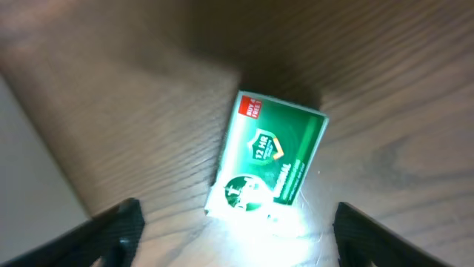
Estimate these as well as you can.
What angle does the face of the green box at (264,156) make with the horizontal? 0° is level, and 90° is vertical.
1 degree.

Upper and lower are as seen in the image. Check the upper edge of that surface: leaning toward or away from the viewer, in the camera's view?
Toward.

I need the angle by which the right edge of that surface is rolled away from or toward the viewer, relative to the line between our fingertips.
Toward by 6 degrees.

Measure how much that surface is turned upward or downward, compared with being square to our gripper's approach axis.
Up by 12 degrees.

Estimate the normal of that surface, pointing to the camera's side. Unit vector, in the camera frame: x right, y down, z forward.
[-0.10, 0.22, -0.97]

